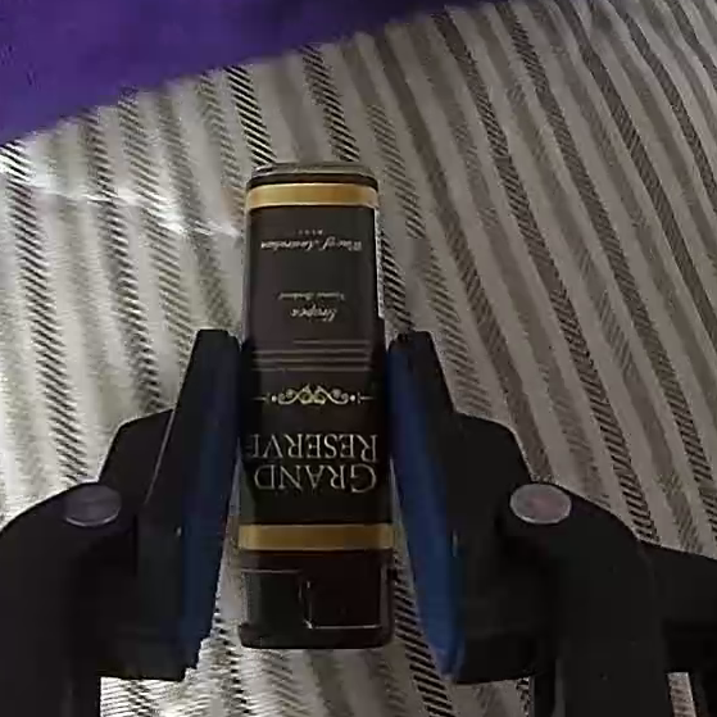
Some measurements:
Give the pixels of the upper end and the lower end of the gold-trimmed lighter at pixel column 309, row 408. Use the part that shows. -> column 314, row 164 and column 304, row 650
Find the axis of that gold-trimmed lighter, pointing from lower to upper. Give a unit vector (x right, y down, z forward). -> (0.00, -0.99, 0.15)
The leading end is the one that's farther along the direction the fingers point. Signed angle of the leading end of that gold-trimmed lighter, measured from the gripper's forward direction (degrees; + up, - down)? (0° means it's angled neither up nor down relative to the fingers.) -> 51
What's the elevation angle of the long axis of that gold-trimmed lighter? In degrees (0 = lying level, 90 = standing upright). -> 4 degrees
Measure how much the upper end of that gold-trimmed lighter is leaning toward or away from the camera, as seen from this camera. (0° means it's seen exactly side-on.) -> away by 5 degrees
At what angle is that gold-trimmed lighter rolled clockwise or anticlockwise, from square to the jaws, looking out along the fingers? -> clockwise by 1 degree
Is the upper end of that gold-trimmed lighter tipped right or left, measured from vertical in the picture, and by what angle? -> right by 1 degree
